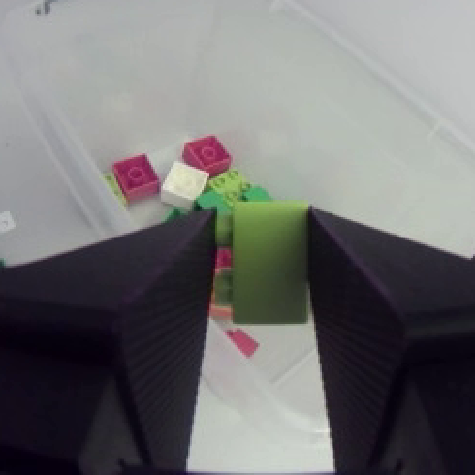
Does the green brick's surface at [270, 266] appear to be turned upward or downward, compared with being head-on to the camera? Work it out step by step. Normal (right, down, forward): [-0.06, 0.22, -0.97]
Result: downward
